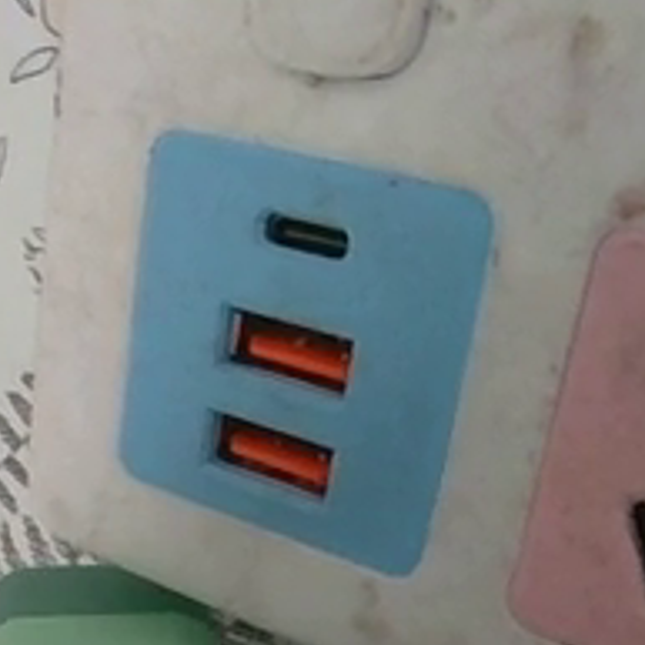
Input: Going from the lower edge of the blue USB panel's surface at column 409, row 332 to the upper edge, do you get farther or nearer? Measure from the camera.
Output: Nearer
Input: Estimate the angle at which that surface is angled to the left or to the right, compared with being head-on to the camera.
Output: 27° left
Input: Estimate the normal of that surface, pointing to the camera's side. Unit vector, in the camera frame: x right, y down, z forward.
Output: (-0.50, 0.13, -0.86)
